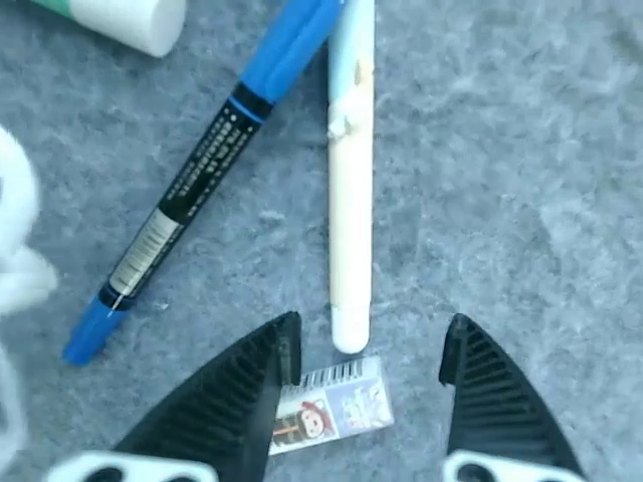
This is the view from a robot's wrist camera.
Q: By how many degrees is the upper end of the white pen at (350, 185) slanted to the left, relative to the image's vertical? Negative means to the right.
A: 1
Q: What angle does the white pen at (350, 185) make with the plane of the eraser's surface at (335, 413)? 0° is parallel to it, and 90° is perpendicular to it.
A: 1°
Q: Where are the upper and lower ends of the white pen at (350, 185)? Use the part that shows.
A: (348, 0) and (352, 353)
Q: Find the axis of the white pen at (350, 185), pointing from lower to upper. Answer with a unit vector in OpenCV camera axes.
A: x=-0.03, y=-0.98, z=-0.19
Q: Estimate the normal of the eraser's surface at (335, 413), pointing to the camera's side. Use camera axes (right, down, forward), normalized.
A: x=-0.04, y=0.17, z=-0.98
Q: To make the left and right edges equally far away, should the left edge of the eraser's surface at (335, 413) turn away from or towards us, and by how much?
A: turn it towards us by 1°
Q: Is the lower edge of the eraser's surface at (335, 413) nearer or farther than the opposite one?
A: farther
